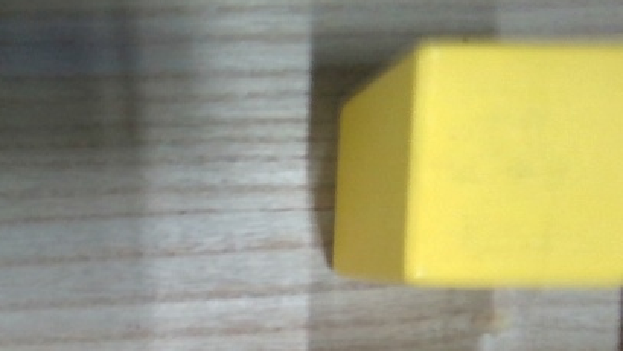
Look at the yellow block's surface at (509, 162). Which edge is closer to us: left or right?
Left.

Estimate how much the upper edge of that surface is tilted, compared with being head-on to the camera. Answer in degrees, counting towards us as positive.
-10

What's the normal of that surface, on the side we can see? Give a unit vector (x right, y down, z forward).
[0.24, -0.16, -0.96]

